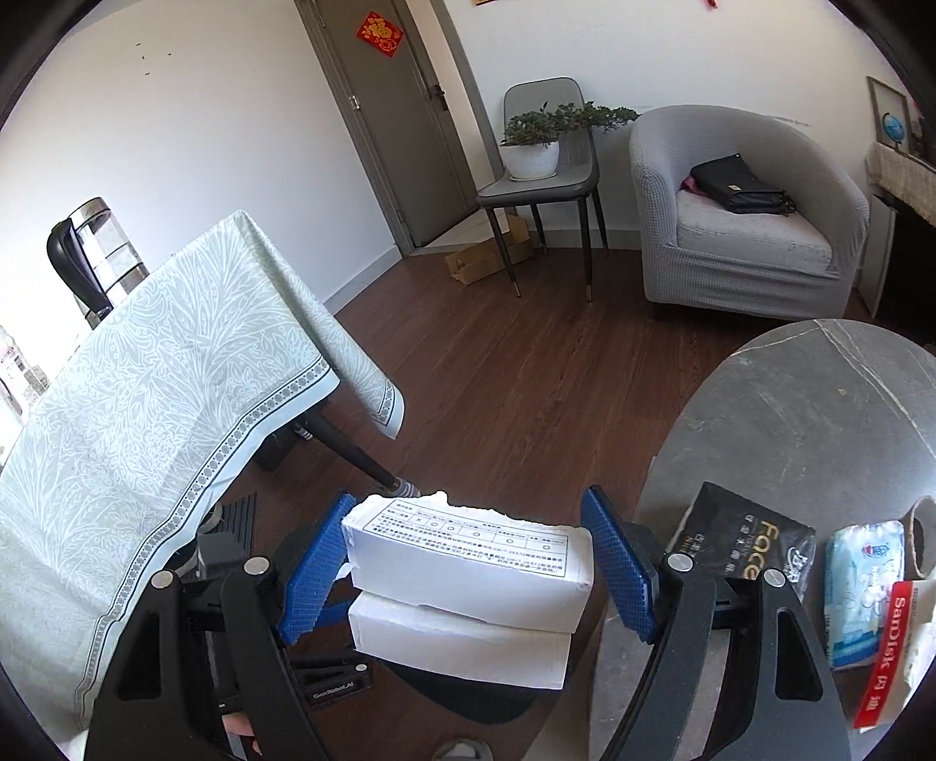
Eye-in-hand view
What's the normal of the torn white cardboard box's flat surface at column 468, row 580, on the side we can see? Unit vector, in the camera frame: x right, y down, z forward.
(-0.29, 0.18, -0.94)
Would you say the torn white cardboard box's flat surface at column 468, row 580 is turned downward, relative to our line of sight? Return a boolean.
True
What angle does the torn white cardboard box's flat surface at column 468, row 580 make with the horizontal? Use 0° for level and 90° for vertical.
57 degrees.
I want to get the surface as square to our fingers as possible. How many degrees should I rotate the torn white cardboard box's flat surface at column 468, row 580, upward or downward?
Turn it downward by 2 degrees.
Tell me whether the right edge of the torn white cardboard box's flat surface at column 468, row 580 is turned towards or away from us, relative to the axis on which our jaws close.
Towards us.
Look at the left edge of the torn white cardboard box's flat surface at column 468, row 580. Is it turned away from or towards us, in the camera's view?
Away from us.
